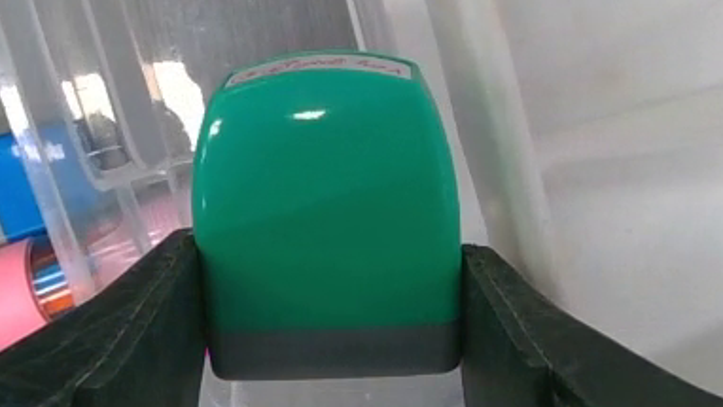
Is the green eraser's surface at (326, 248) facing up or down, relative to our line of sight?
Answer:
Down.
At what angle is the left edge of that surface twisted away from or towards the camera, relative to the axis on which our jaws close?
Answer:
0°.
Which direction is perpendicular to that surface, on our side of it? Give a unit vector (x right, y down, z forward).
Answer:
x=0.01, y=0.26, z=-0.97
